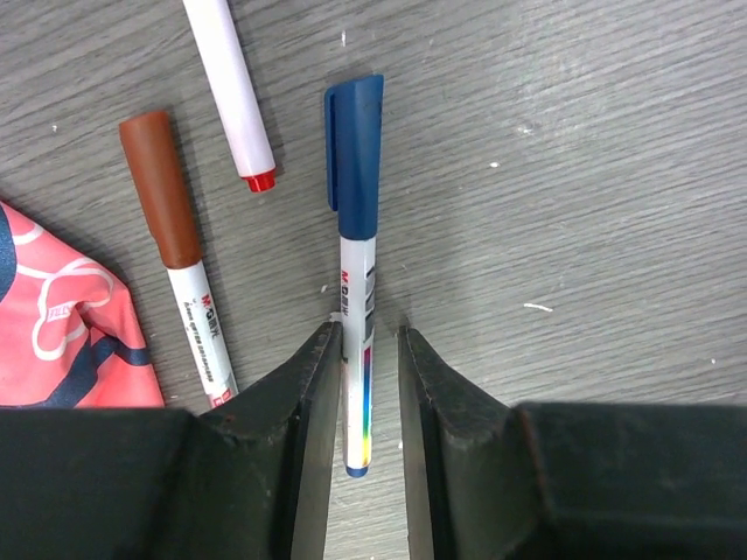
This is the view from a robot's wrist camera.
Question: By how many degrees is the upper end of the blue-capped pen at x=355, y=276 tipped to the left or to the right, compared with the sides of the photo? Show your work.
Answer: Ends: upper x=353, y=75; lower x=358, y=476
Result: To the left by 1 deg.

